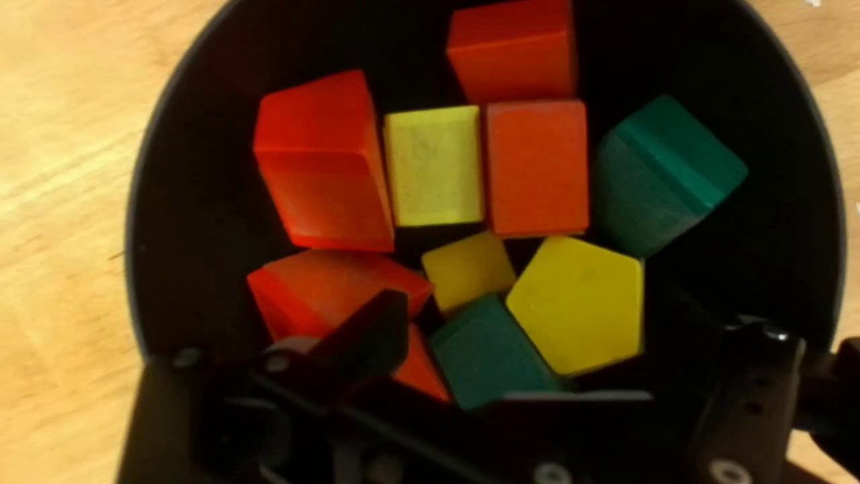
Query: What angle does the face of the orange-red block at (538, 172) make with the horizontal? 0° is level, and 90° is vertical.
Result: 4 deg
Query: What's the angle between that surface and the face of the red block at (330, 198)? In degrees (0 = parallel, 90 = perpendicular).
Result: 23 deg
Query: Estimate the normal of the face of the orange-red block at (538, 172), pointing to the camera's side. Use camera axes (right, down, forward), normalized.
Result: x=-0.07, y=0.18, z=-0.98
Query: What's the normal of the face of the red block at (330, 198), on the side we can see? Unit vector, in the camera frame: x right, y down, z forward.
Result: x=-0.13, y=0.55, z=-0.82
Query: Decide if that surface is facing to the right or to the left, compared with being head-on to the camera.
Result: Left
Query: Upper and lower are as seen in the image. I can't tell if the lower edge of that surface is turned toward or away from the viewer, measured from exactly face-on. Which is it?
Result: Away
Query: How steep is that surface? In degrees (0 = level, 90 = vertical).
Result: 27 deg
